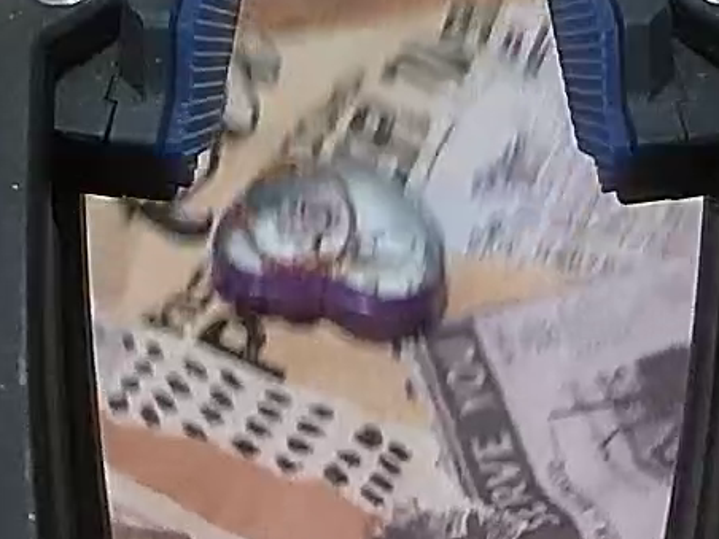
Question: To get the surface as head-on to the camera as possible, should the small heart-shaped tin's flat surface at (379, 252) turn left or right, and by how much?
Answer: turn it 2° left

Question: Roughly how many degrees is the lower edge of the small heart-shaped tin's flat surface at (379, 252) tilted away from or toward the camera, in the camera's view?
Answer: 35° toward

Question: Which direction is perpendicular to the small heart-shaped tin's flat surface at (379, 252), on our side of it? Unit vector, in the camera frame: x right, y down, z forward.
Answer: (0.02, -0.56, -0.83)

